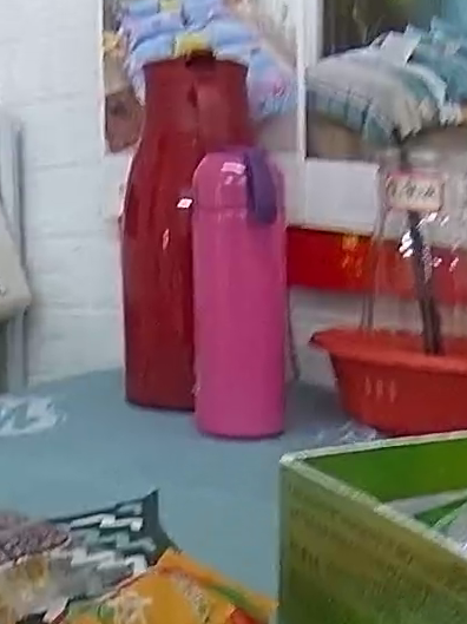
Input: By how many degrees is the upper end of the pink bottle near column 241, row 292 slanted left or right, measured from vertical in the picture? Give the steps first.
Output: Ends: upper column 234, row 148; lower column 245, row 438
Result: 2 deg left
